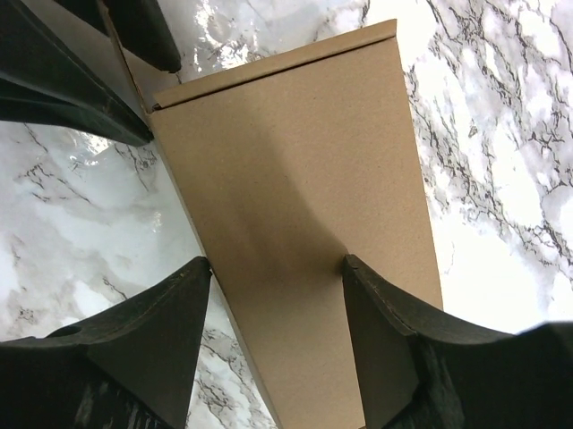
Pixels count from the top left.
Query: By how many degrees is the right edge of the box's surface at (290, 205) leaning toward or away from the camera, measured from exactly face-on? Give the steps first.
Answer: Normal (right, down, forward): (0.23, 0.26, -0.94)
Result: 14° away.
